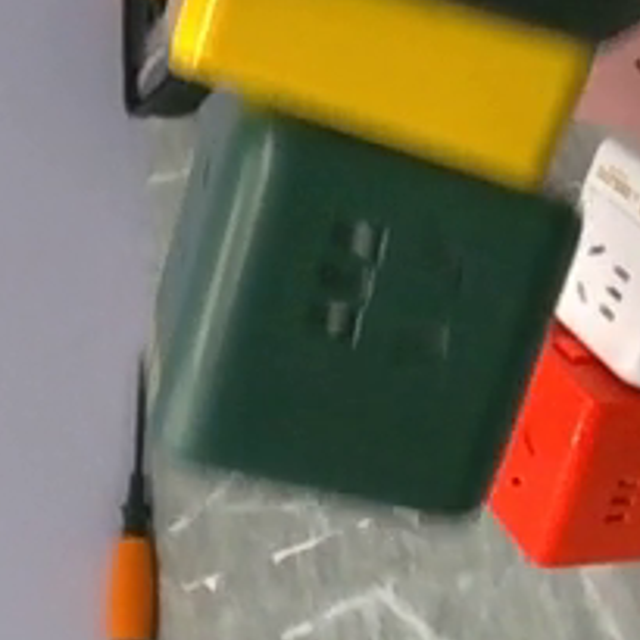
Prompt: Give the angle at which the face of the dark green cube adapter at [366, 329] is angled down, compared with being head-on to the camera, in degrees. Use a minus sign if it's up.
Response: 17

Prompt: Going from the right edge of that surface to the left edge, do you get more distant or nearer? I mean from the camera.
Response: Nearer.

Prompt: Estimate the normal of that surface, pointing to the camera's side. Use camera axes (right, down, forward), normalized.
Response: (0.16, 0.28, -0.95)

